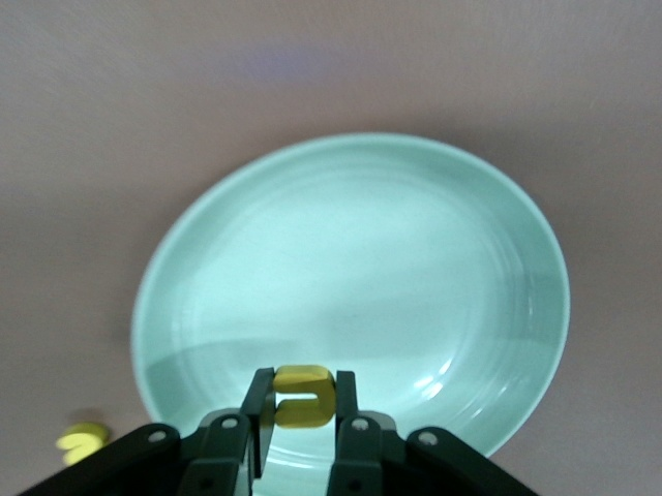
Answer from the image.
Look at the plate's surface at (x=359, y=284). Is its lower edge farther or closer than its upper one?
farther
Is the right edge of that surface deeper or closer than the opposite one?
deeper
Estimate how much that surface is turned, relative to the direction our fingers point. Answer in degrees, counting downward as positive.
15
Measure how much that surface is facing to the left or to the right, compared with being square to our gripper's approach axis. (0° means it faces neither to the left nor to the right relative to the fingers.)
5 degrees right
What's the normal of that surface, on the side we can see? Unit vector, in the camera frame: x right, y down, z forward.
[0.09, 0.36, -0.93]
